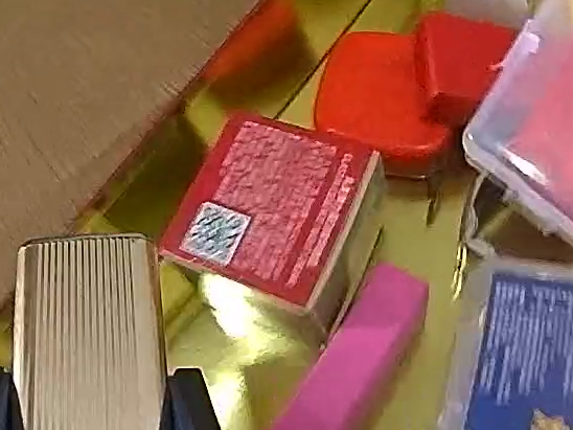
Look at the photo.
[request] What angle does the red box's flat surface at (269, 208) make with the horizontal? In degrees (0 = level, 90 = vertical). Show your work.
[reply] Normal (right, down, forward): (-0.19, -0.42, -0.89)
Up: (-0.24, -0.44, -0.87)
Result: 3°
